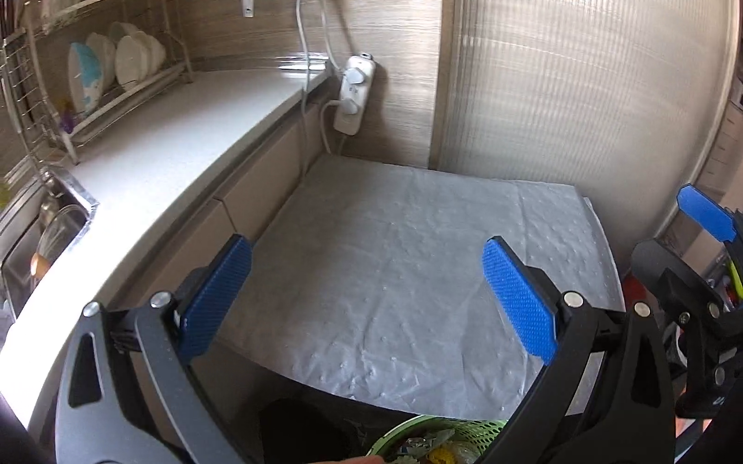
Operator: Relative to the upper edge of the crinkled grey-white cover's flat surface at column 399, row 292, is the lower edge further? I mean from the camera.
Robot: no
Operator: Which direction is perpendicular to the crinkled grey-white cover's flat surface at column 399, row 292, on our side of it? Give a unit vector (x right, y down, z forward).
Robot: [-0.01, -0.65, -0.76]
